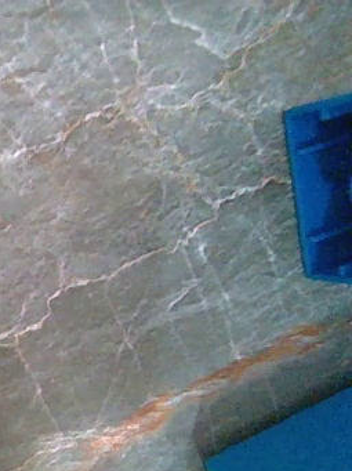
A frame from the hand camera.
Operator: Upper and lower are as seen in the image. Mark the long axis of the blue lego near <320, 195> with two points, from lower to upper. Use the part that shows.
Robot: <333, 284> and <308, 103>
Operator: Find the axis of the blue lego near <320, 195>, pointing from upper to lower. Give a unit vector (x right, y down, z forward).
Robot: [0.22, 0.95, 0.21]
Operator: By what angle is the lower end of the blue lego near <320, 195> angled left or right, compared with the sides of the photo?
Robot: Right by 8 degrees.
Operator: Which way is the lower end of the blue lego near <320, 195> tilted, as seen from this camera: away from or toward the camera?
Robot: Away from the camera.
